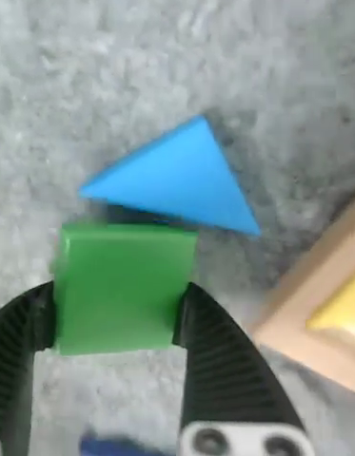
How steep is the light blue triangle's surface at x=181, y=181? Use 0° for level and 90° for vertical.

1 degree.

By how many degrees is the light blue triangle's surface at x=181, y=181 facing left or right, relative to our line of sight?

Right by 9 degrees.

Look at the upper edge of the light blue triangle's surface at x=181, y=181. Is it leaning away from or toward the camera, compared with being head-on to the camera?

Toward.

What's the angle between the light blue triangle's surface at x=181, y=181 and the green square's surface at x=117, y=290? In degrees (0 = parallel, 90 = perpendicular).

13 degrees.

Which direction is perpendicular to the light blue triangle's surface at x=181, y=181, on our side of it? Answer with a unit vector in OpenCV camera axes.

(0.13, 0.41, -0.90)

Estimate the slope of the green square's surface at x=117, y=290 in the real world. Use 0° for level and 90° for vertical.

14 degrees.

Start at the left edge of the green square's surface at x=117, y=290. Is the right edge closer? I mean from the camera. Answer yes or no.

No.

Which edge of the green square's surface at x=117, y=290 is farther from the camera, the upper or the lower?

Lower.

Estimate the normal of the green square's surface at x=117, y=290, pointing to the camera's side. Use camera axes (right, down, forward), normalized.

(0.33, 0.32, -0.89)

